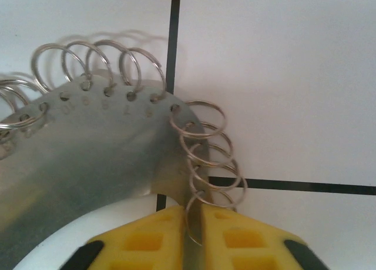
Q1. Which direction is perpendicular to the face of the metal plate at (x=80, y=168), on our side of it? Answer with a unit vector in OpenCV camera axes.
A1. x=0.05, y=-0.01, z=-1.00

